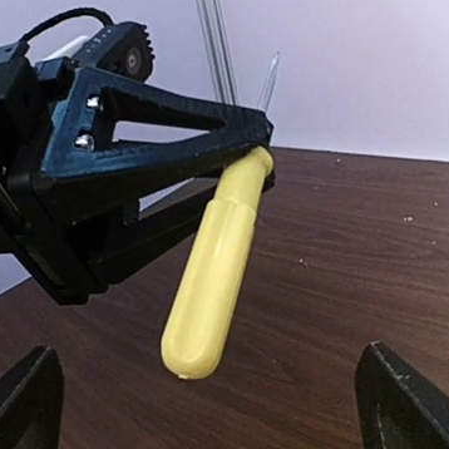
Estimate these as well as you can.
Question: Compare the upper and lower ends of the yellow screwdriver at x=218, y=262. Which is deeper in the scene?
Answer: upper

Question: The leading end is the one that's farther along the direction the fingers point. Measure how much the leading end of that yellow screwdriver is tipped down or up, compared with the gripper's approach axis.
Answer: up by 26°

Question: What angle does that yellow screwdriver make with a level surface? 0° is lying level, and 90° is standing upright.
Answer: 27°

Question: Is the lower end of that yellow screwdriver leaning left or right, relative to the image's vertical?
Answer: left

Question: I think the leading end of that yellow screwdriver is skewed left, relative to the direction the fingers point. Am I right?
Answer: nope

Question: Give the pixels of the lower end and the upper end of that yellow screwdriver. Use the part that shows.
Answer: x=182, y=378 and x=252, y=144

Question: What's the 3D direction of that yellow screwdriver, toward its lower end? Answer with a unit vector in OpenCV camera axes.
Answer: x=-0.25, y=0.84, z=-0.48

